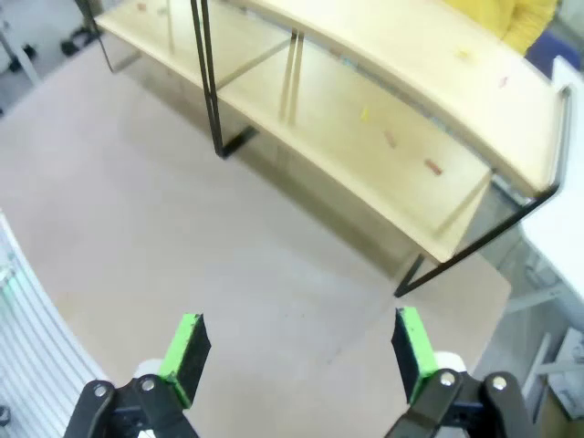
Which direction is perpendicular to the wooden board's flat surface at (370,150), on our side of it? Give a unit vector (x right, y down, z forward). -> x=0.08, y=-0.40, z=-0.91
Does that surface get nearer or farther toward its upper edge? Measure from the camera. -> farther
